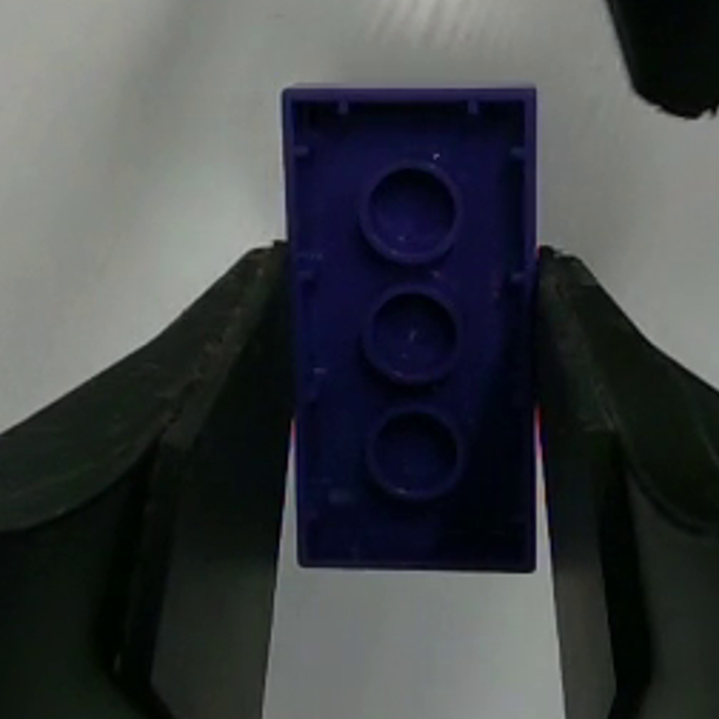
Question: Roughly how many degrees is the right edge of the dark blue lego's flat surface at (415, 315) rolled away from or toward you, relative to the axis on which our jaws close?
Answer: Toward by 1 degree

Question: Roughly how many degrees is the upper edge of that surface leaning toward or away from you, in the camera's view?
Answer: Toward by 10 degrees

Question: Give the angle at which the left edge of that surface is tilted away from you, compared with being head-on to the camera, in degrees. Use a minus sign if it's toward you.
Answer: 4

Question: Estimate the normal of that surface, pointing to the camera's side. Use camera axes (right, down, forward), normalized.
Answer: x=-0.11, y=0.21, z=-0.97

